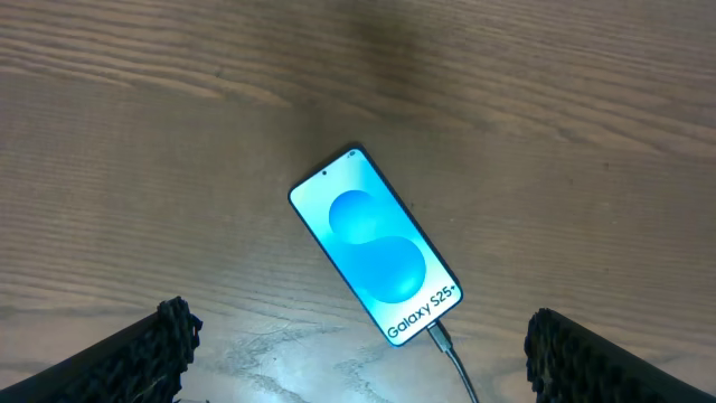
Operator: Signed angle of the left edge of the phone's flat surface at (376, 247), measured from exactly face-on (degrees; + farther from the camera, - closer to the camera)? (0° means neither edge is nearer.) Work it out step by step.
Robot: Normal (right, down, forward): x=0.04, y=-0.07, z=-1.00
Result: -5
